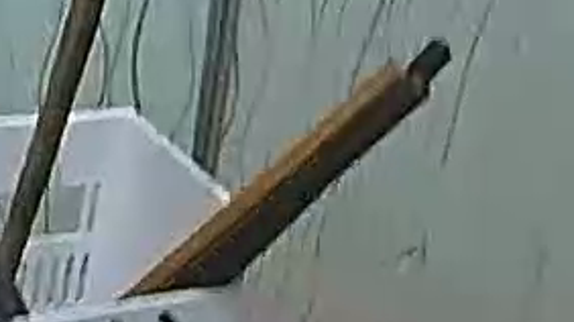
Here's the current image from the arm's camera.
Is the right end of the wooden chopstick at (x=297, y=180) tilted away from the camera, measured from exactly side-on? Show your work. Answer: Ends: right (x=446, y=45); left (x=144, y=311)
Axis, left to right (right, down, forward): x=0.73, y=-0.63, z=-0.28
Result: No
